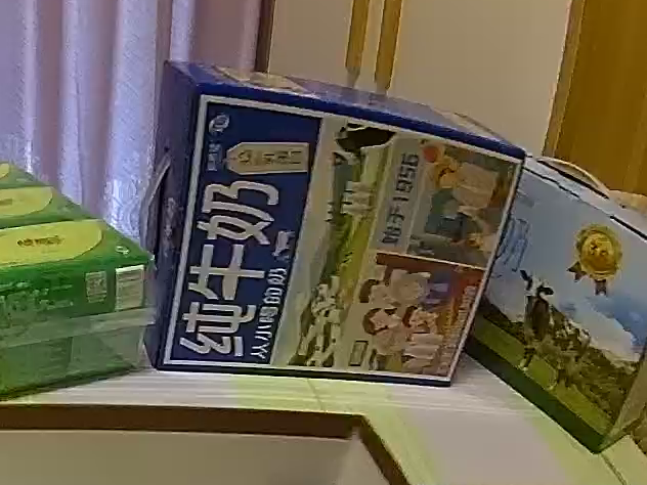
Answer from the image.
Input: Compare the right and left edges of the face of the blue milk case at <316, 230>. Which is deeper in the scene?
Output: The right edge.
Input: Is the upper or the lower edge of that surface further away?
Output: The lower edge.
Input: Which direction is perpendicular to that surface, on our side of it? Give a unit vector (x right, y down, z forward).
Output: x=0.38, y=0.41, z=-0.83
